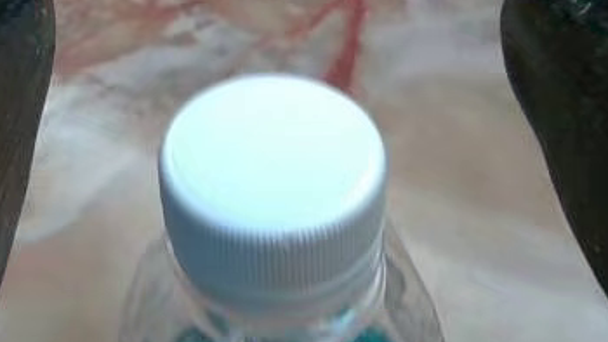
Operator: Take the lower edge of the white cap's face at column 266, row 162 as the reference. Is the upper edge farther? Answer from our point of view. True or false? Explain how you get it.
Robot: Normal (right, down, forward): [0.03, -0.65, -0.76]
Result: True
